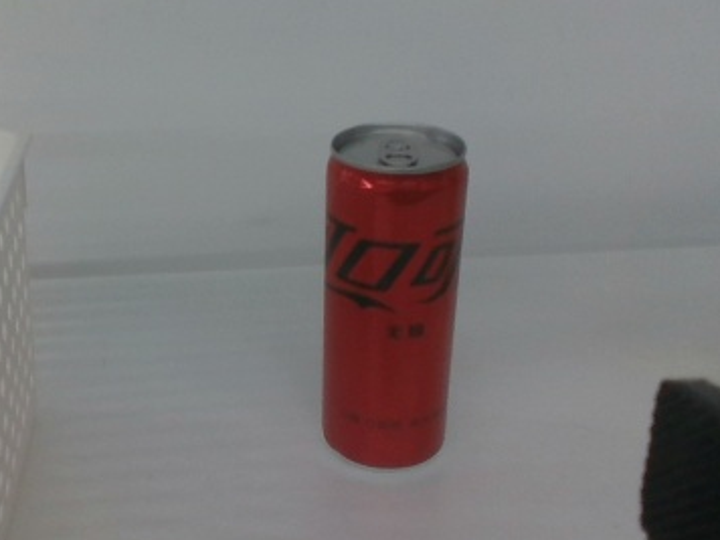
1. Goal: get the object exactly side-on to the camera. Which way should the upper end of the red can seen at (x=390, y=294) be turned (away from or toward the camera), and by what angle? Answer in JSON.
{"turn": "away", "degrees": 32}
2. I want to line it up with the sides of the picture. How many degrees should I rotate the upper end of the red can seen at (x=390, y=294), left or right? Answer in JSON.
{"turn": "left", "degrees": 6}
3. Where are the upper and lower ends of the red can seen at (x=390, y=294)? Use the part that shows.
(x=408, y=124) and (x=373, y=467)
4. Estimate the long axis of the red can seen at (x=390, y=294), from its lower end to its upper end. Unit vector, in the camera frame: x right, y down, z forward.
[0.07, -0.87, -0.49]
